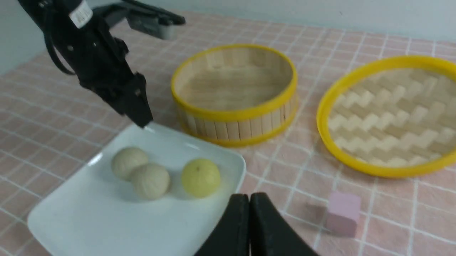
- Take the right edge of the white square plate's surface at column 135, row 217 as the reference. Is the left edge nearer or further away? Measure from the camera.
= further away
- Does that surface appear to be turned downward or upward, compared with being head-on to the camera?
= up
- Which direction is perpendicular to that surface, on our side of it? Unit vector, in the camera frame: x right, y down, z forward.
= (-0.14, -0.74, -0.65)
